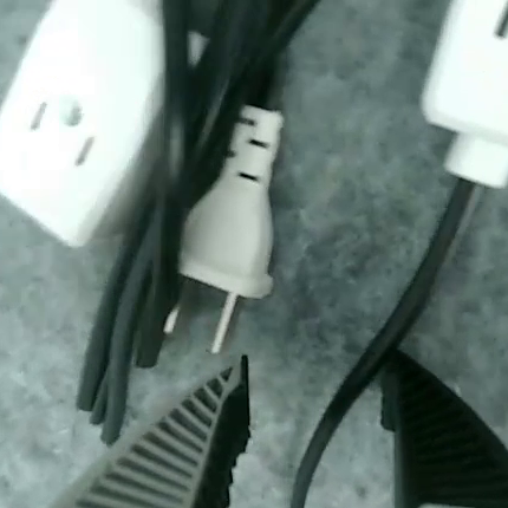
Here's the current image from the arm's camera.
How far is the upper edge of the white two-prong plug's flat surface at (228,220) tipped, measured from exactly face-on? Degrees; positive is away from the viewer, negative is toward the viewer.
-1
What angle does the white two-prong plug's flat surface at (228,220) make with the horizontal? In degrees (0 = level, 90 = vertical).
10°
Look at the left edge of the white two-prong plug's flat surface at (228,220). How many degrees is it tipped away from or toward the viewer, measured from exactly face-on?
away by 16°
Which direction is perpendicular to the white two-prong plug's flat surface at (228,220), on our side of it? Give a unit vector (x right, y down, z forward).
[-0.23, 0.08, -0.97]
